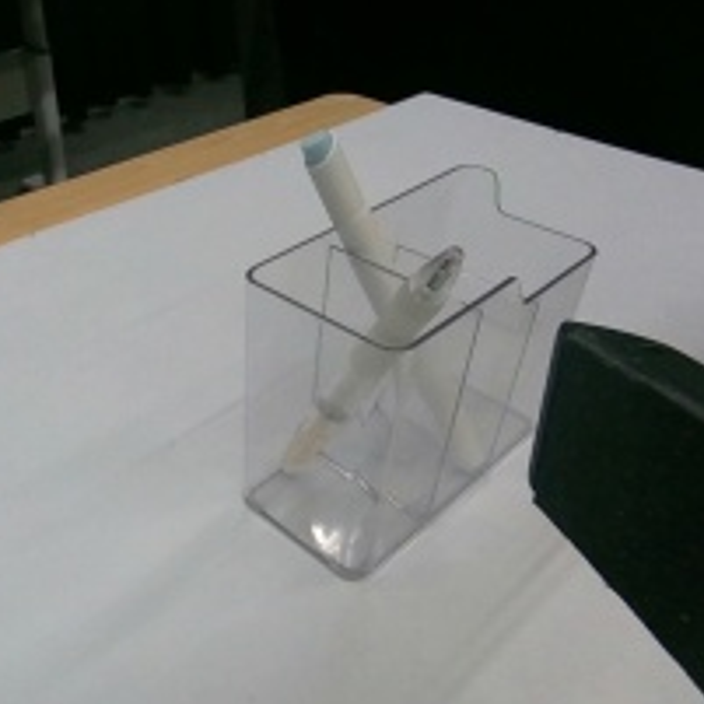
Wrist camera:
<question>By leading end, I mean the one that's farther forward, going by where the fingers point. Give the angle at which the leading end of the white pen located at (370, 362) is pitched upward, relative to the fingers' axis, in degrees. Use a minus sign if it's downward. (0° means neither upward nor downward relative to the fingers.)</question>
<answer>-51</answer>
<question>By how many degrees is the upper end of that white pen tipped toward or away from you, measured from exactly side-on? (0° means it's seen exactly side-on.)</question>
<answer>46 degrees toward me</answer>
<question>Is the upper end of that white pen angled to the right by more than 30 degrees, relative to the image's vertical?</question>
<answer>yes</answer>
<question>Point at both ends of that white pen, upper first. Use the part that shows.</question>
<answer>(459, 248) and (286, 468)</answer>
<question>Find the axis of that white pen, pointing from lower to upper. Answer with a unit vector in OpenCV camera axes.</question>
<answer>(0.42, -0.58, -0.70)</answer>
